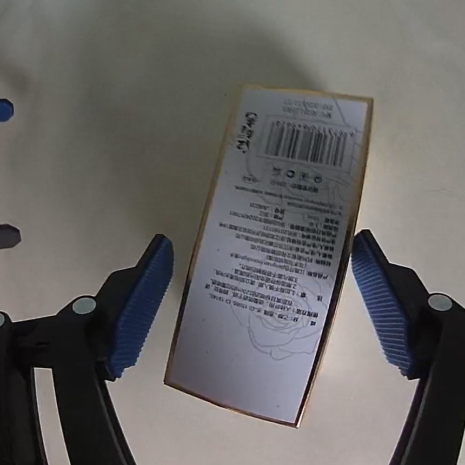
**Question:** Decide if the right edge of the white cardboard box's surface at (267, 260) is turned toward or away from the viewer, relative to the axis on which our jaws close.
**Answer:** Toward the viewer

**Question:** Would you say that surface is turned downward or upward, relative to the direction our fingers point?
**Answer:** Upward

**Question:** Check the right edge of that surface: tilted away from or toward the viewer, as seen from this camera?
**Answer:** Toward the viewer

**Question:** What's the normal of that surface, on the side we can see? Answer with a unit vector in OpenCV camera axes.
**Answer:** x=-0.34, y=-0.12, z=-0.93

